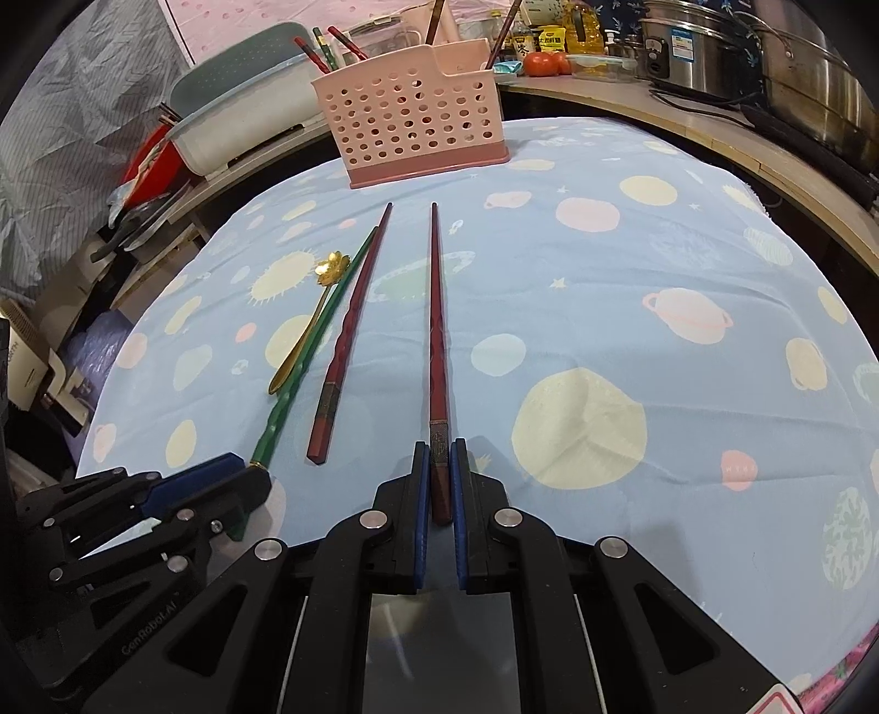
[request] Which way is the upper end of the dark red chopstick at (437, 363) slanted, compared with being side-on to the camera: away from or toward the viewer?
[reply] Away.
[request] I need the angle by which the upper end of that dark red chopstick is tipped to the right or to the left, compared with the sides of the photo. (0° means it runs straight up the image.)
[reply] Left by 1°.
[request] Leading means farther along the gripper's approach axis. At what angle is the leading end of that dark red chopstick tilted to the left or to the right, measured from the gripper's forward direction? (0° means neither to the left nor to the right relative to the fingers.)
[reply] Left by 2°.
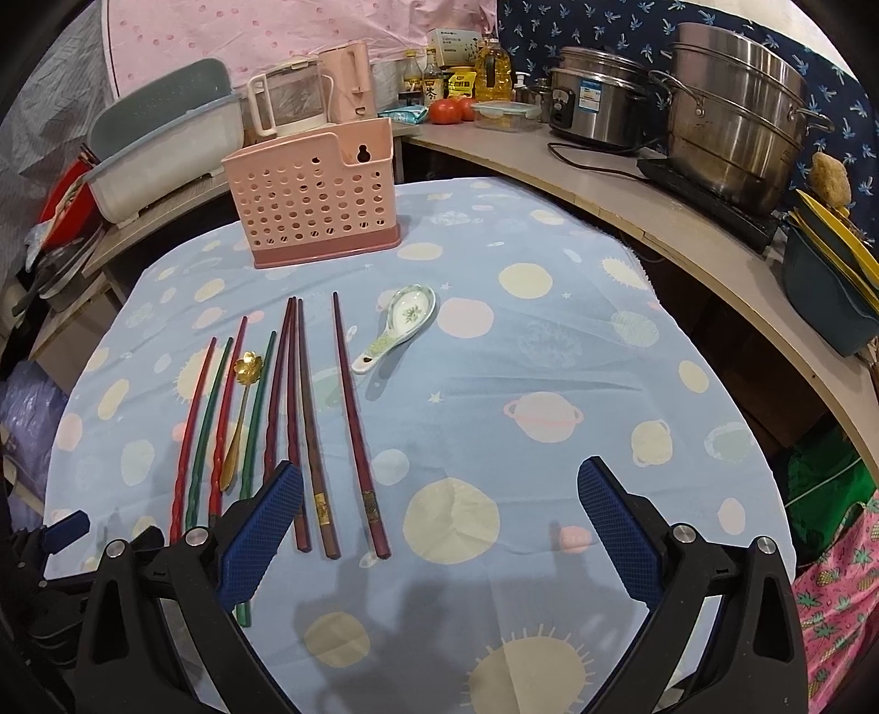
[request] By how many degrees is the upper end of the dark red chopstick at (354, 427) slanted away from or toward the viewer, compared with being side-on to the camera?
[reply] Away by 41°.
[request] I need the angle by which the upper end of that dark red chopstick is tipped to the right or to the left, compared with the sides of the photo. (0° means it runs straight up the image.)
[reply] Left by 10°.
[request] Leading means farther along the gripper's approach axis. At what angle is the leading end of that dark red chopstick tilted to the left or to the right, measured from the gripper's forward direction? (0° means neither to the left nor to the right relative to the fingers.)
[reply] Left by 21°.
